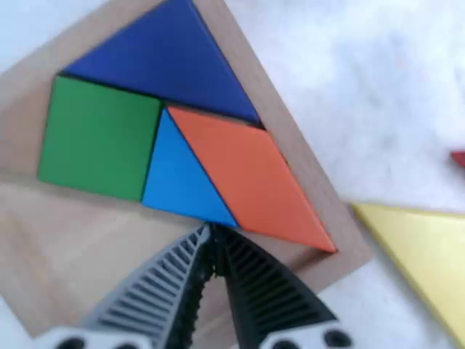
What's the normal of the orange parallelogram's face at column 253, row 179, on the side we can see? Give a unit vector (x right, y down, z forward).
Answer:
x=0.02, y=0.10, z=-0.99
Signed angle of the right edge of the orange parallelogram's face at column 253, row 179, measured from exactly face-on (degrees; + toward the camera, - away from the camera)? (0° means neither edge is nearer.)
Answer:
-5
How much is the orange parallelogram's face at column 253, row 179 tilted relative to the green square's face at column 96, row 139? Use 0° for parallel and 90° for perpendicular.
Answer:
1 degree
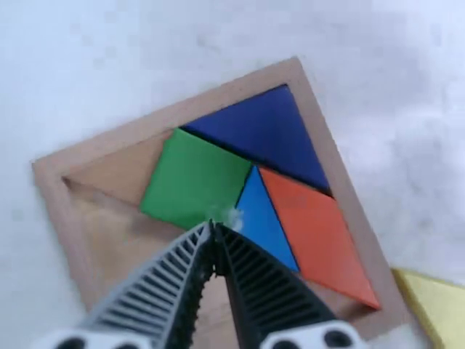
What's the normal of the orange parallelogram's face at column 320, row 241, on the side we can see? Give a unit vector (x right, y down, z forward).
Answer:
x=0.08, y=-0.08, z=-0.99
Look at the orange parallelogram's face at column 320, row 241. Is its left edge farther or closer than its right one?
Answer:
closer
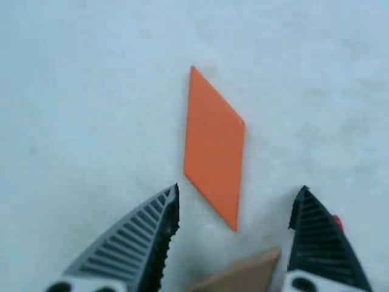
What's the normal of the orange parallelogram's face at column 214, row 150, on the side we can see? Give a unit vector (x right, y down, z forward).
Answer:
x=-0.20, y=0.00, z=-0.98
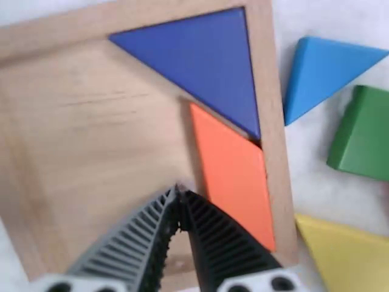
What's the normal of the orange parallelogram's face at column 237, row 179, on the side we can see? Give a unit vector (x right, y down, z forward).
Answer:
x=0.09, y=0.26, z=-0.96
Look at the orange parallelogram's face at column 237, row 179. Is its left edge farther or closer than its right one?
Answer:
closer
